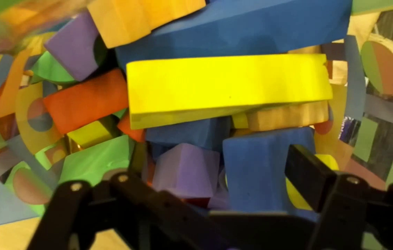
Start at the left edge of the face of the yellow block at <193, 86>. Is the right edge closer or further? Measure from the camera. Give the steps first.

Normal (right, down, forward): (0.21, -0.05, -0.98)
Result: Further

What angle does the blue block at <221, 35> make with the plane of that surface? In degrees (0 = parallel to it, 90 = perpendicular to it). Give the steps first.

Ends: left <114, 47>; right <350, 19>
Axis, right to left (right, down, forward): (-1.00, 0.08, 0.02)
Other normal: (0.21, -0.05, -0.98)
Result: 14 degrees

